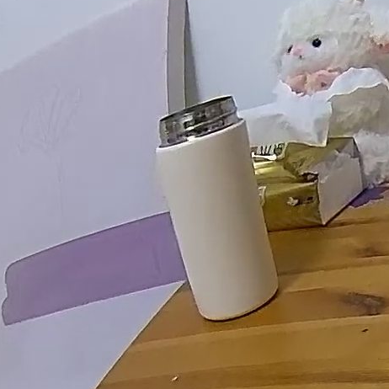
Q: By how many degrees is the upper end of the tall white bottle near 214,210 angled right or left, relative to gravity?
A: Right by 2°.
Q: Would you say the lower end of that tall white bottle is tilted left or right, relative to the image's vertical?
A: Right.
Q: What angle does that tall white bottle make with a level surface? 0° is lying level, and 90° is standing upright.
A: 88°.
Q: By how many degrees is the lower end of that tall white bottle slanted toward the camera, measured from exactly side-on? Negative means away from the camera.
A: -15
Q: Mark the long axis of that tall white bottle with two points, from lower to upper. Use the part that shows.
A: 238,316 and 196,104
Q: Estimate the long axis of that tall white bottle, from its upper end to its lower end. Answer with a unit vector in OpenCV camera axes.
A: x=0.25, y=0.94, z=0.22
